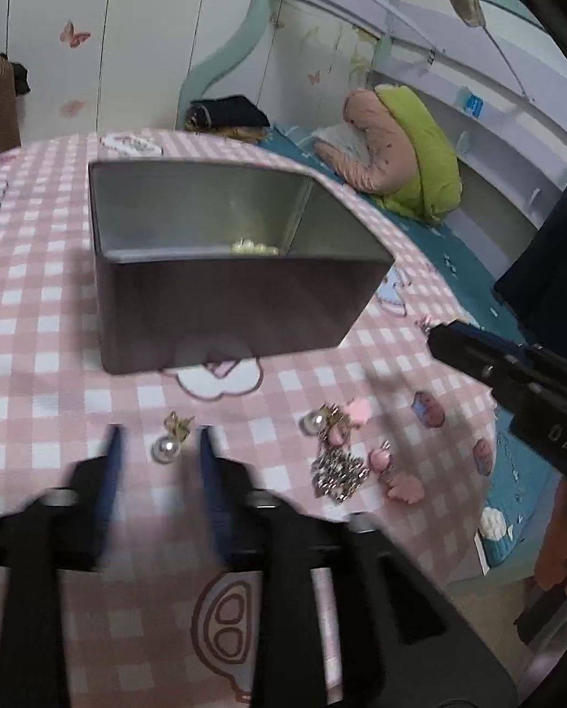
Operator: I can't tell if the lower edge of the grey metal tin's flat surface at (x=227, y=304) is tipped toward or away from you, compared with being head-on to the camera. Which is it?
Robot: away from me
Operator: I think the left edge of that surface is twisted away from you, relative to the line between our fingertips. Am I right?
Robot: no
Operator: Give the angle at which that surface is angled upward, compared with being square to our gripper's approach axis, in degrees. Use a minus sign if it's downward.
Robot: -38
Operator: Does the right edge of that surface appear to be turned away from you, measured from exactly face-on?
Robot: yes
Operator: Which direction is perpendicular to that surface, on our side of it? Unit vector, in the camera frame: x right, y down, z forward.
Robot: x=0.39, y=0.80, z=-0.46
